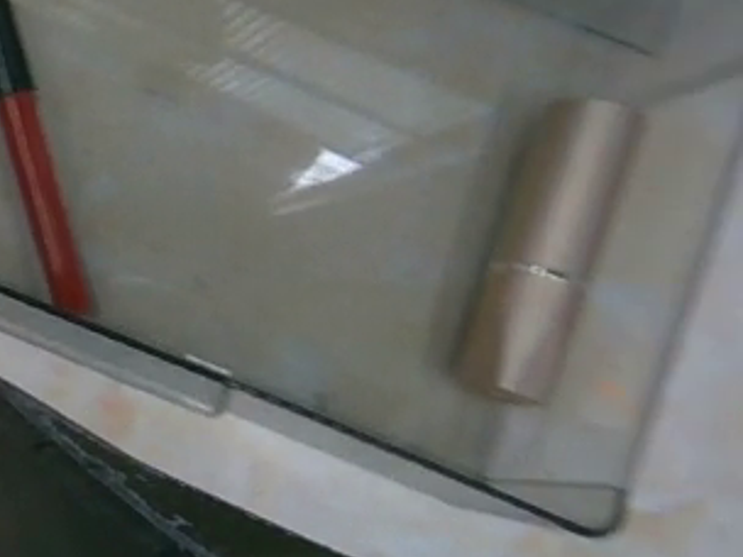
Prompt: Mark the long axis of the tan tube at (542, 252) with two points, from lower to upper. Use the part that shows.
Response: (496, 398) and (590, 100)

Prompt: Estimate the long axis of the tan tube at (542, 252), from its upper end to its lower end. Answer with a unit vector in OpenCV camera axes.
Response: [-0.27, 0.94, -0.23]

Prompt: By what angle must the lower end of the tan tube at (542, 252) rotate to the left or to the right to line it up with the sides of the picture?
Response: turn it 17 deg to the right

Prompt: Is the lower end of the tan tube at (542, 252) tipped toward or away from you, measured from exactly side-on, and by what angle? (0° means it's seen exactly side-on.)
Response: 16 deg toward me

